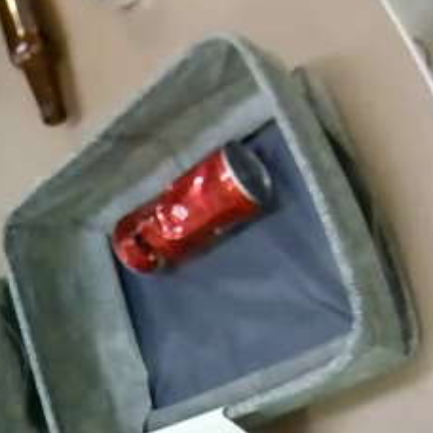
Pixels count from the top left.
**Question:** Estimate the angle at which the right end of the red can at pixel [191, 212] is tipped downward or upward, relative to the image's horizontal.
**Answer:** 35 degrees upward

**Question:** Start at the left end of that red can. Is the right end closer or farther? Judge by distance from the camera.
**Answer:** closer

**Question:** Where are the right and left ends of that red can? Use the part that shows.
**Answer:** [262, 163] and [121, 261]

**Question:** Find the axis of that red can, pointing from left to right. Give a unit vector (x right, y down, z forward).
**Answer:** (0.74, -0.49, -0.46)

